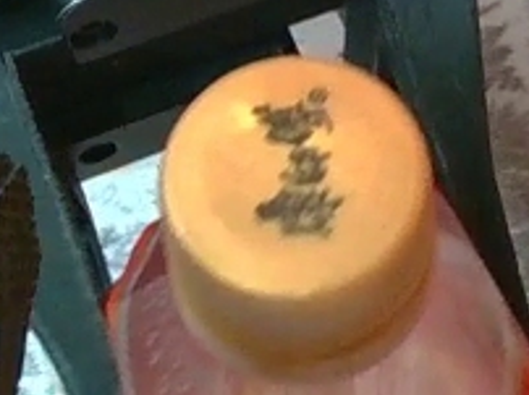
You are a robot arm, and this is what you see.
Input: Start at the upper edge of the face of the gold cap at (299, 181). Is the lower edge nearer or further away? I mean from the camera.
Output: nearer
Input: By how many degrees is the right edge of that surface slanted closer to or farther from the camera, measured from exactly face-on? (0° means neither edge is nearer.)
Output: 3° closer
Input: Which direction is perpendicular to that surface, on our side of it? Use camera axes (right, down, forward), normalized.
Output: x=-0.08, y=-0.31, z=-0.95
